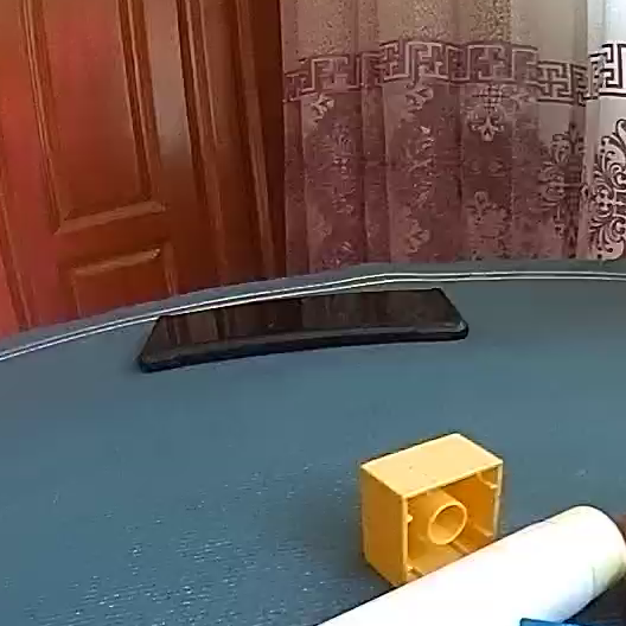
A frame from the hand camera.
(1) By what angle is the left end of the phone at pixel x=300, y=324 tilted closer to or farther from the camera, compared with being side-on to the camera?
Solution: 1 degree closer
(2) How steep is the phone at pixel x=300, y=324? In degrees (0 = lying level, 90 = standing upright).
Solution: 1 degree
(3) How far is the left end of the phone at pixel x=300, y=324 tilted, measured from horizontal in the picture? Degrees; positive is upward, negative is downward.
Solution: -6
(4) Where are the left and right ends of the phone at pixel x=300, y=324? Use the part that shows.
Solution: x=134, y=349 and x=467, y=314
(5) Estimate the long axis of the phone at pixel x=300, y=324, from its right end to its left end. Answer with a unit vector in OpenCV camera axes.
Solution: [-1.00, 0.09, -0.04]
